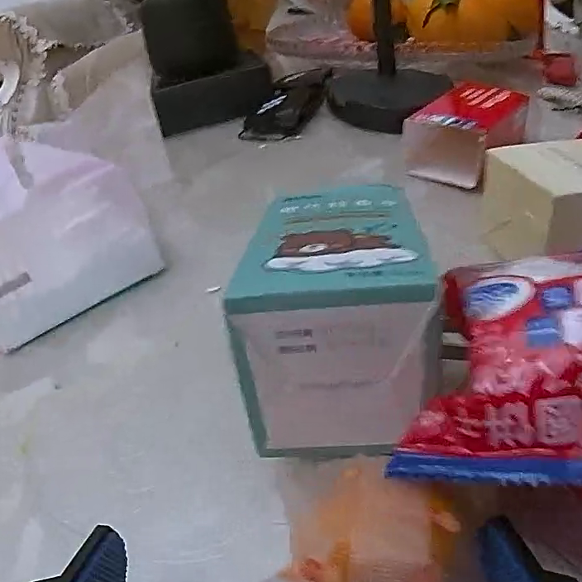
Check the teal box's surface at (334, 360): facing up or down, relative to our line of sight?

down

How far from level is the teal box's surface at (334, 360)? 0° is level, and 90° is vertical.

74 degrees

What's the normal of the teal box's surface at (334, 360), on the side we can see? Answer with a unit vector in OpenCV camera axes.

[-0.15, 0.39, -0.91]

